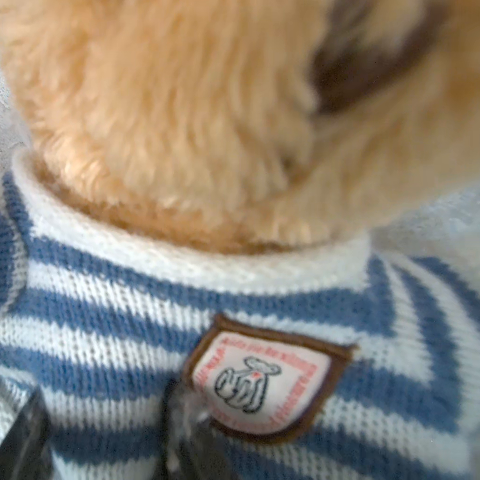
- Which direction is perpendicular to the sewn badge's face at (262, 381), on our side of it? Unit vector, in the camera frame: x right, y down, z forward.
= [0.29, 0.23, -0.93]
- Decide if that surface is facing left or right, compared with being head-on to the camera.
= Right.
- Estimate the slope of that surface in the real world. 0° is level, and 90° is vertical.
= 34°.
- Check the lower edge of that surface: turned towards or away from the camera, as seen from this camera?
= Away.
